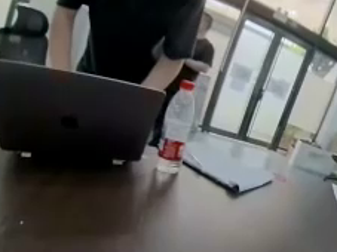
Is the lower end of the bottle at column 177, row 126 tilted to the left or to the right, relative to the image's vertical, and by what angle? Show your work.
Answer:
Ends: lower column 167, row 172; upper column 190, row 81
Result: left by 14°
